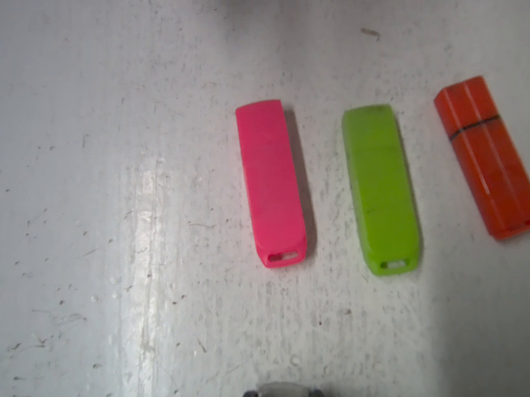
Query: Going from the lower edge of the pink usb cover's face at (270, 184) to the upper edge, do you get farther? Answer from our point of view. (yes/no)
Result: Yes.
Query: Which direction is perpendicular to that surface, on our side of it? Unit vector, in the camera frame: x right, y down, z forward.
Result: (-0.07, -0.29, -0.95)
